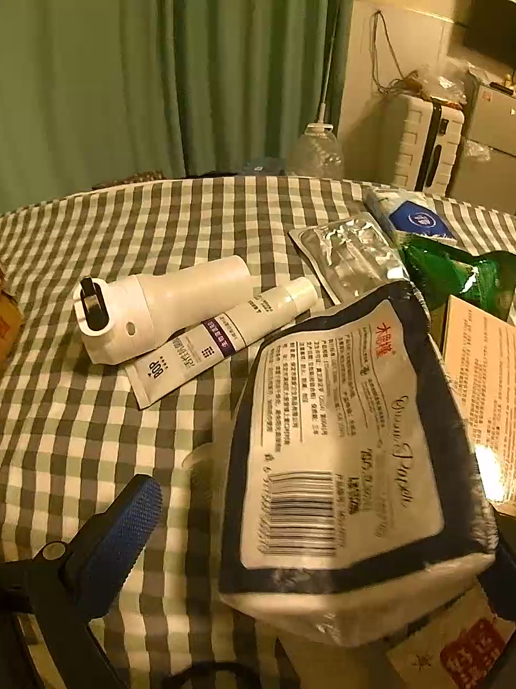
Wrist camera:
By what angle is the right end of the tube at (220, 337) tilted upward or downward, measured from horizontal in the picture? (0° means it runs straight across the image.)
29 degrees up
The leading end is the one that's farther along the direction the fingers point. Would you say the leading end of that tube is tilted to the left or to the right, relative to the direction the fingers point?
right
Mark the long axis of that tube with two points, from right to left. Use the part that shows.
(315, 288) and (129, 390)
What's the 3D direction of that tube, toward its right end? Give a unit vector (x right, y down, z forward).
(0.87, -0.47, 0.17)
